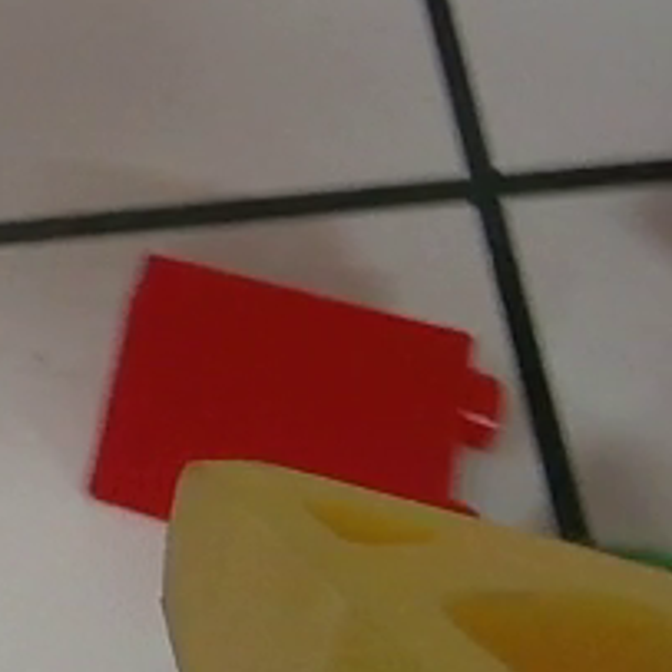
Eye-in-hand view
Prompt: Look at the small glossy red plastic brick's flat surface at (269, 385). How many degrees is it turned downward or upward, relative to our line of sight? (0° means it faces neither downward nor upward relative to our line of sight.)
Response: 6° up

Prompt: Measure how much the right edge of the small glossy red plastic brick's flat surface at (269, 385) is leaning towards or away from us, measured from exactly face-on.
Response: 6° away

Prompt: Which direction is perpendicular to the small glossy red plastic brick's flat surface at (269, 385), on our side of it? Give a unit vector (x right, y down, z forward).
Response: x=0.14, y=-0.13, z=-0.98

